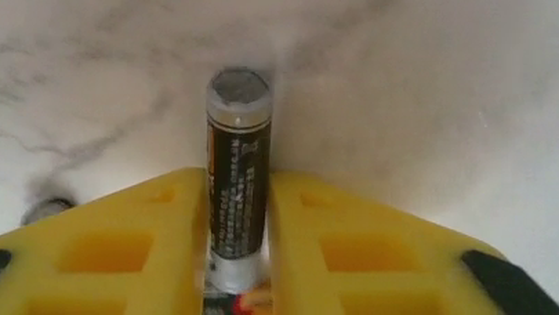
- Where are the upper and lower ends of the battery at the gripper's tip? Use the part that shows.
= (240, 68) and (234, 293)
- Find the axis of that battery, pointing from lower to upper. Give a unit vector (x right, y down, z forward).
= [0.06, -0.73, -0.68]
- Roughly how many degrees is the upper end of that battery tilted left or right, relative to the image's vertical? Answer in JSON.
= {"direction": "right", "degrees": 2}
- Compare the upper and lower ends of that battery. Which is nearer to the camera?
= upper
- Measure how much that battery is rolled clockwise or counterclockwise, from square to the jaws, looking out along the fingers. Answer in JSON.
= {"direction": "clockwise", "degrees": 1}
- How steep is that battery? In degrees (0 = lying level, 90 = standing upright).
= 3°
